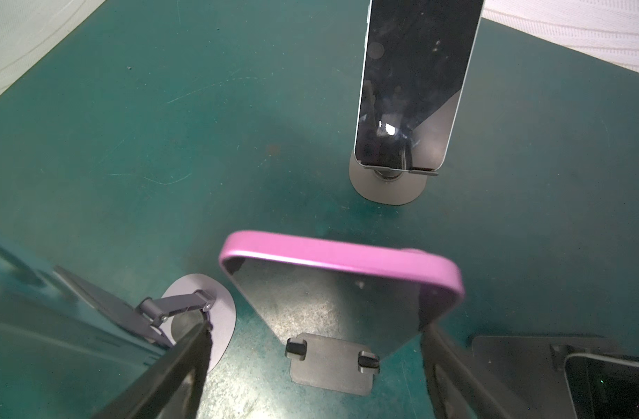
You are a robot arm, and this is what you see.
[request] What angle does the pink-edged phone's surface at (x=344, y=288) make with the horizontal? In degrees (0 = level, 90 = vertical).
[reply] 70 degrees.
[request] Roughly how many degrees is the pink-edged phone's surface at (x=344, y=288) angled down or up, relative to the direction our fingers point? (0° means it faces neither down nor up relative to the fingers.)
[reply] Down by 25 degrees.
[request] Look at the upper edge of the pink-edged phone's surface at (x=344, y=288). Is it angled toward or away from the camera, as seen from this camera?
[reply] Toward the camera.
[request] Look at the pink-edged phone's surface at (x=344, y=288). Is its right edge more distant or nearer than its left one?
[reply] Nearer.
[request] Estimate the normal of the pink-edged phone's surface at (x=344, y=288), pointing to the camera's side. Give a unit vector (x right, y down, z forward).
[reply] [-0.15, 0.79, -0.59]
